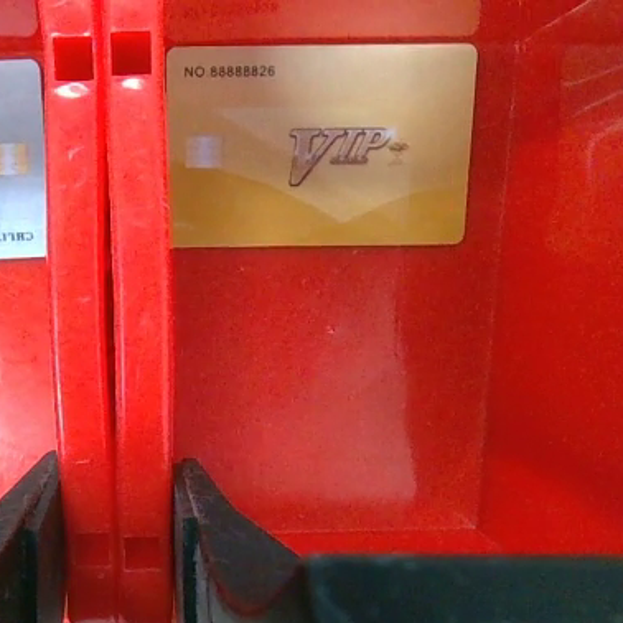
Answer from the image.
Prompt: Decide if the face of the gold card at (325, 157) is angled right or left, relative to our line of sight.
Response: Right

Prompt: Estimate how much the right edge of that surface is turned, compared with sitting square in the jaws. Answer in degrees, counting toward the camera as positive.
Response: -1

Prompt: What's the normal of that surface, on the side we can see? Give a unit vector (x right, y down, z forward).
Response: [0.26, 0.11, -0.96]

